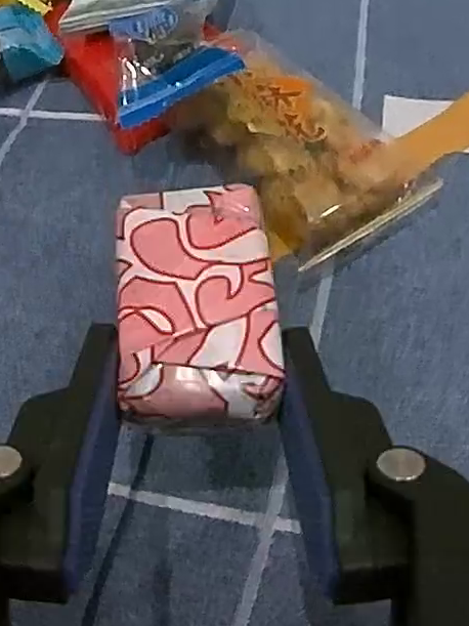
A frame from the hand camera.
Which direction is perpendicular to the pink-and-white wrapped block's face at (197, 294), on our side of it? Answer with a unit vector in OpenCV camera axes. (-0.02, -0.45, -0.89)
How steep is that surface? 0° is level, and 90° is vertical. 5°
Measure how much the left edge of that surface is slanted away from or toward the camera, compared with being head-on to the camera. 4° away from the camera
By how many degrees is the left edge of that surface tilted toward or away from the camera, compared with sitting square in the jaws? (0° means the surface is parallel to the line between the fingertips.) 4° away from the camera
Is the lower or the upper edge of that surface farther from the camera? the upper edge
